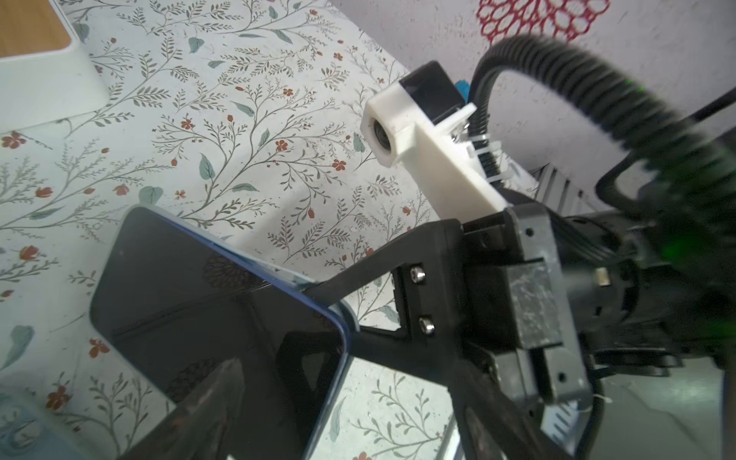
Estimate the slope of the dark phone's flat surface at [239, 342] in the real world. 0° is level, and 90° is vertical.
33°.
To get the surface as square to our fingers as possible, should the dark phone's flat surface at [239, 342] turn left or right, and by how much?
Turn it right by 14°.
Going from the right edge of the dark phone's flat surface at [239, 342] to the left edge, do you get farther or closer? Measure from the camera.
Farther.
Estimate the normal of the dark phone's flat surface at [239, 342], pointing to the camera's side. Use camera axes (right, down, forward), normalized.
[-0.11, -0.10, -0.99]
